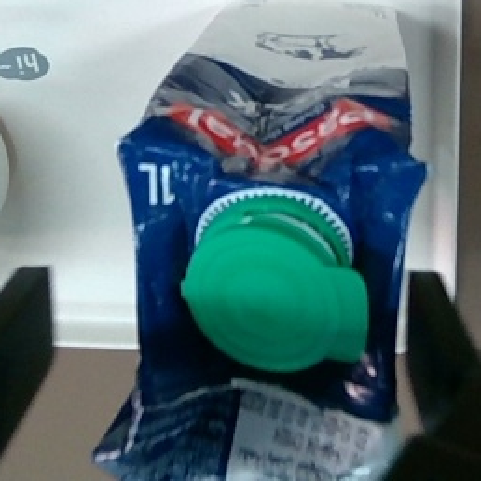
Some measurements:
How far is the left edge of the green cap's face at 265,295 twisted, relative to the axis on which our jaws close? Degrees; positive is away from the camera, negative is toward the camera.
9
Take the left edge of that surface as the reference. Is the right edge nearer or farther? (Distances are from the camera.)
nearer
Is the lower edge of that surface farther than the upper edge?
yes
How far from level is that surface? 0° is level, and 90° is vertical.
5 degrees
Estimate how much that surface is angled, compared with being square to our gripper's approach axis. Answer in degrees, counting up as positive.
0
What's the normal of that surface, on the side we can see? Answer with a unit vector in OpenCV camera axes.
x=-0.20, y=0.37, z=-0.91
